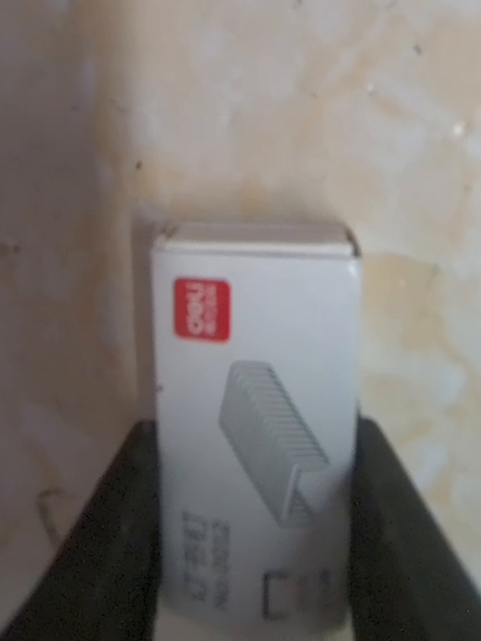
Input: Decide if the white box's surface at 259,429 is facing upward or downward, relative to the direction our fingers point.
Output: Up.
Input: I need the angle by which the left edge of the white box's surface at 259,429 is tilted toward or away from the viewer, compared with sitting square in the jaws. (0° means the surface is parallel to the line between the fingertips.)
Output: Away by 5°.
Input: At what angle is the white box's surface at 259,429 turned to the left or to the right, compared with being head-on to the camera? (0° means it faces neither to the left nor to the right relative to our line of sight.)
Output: Left by 4°.
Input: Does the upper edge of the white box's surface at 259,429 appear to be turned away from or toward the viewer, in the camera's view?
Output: Toward.
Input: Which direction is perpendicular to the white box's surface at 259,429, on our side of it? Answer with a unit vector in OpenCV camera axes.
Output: [-0.09, 0.39, -0.92]
